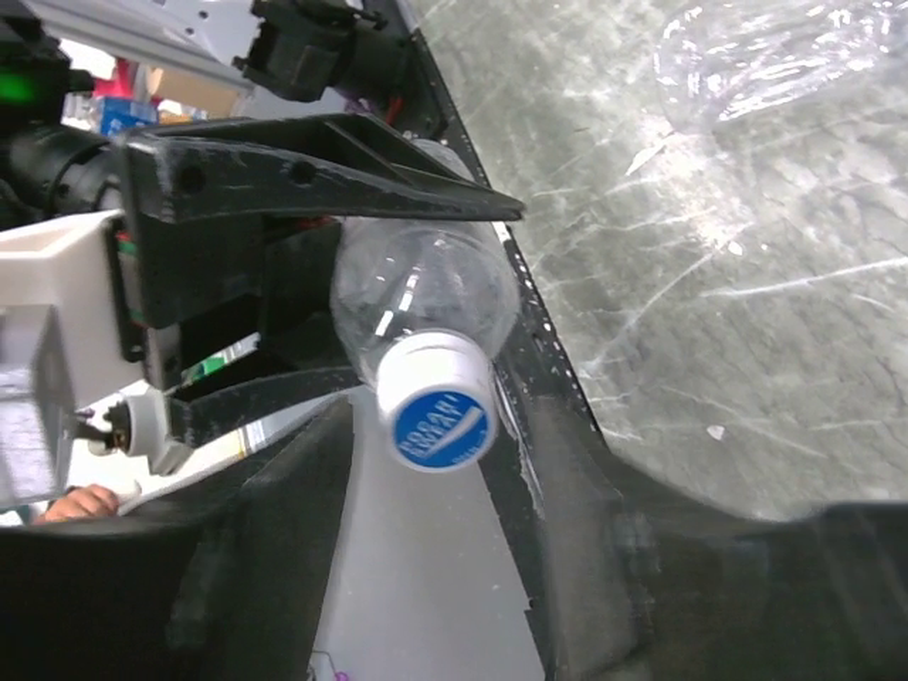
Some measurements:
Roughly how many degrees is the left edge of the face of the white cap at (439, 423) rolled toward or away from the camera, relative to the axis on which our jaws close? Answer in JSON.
{"direction": "toward", "degrees": 2}
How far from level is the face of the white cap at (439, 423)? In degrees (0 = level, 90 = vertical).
53 deg.
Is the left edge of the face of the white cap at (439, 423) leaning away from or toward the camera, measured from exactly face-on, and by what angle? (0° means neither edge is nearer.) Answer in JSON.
{"direction": "away", "degrees": 1}
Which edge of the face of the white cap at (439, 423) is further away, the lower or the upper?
Lower.
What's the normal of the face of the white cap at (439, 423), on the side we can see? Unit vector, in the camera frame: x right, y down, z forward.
[0.01, 0.43, -0.90]
